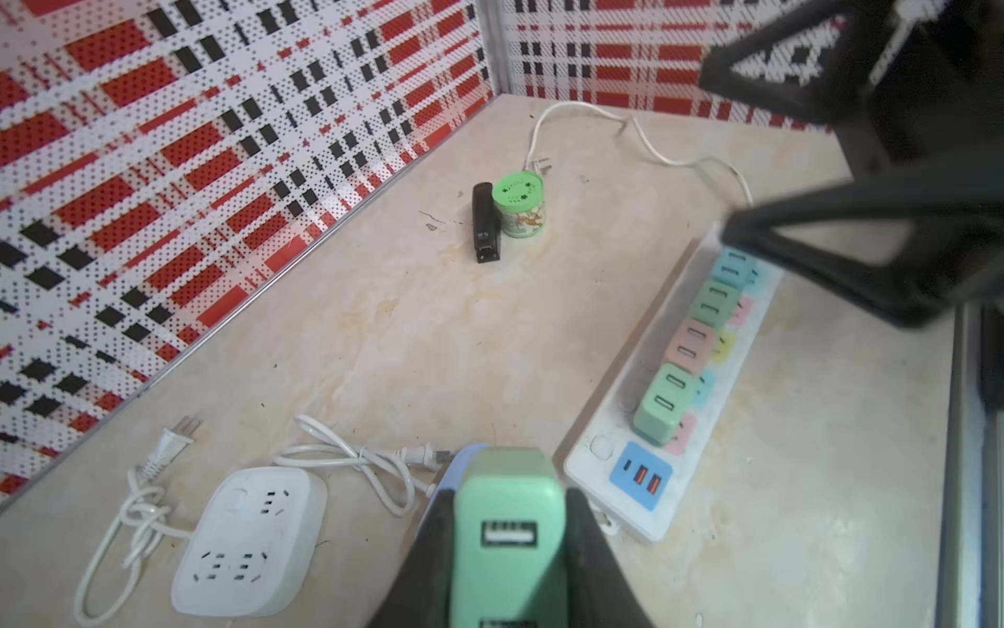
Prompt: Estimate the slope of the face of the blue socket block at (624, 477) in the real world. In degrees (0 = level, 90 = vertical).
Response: 0 deg

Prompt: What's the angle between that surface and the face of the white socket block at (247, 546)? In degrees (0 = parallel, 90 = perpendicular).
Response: 0 deg

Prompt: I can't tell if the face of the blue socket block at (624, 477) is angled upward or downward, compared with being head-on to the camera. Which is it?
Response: upward

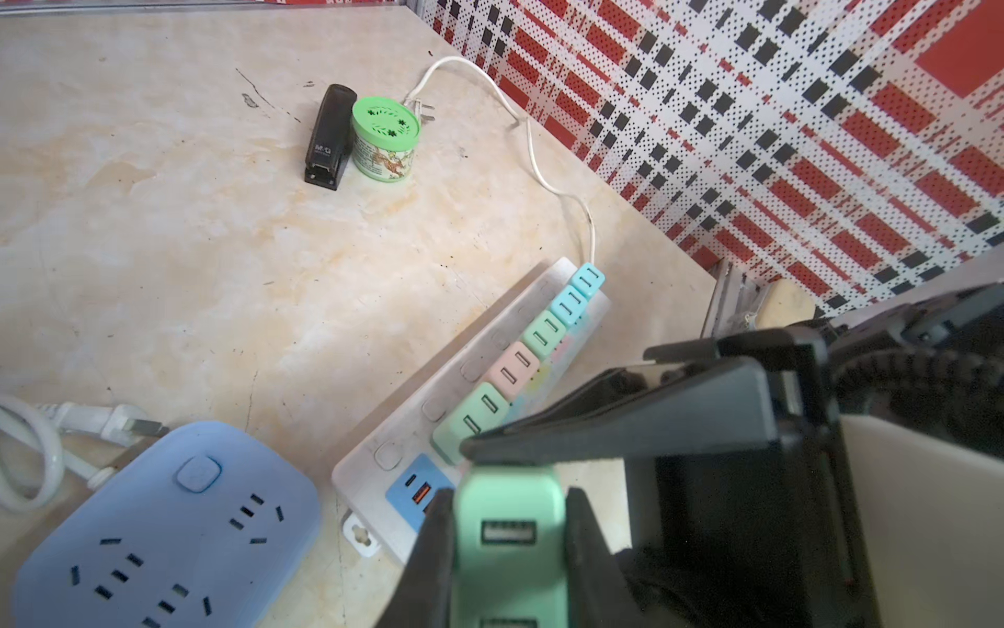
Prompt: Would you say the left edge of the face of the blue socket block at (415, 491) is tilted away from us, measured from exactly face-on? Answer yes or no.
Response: no

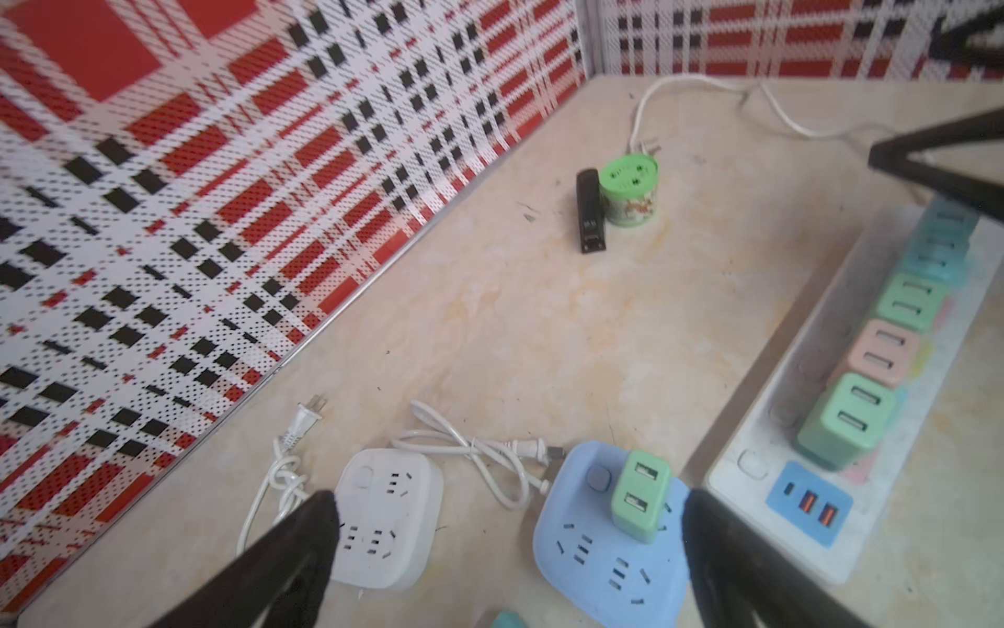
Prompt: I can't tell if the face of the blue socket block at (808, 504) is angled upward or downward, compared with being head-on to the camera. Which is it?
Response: upward

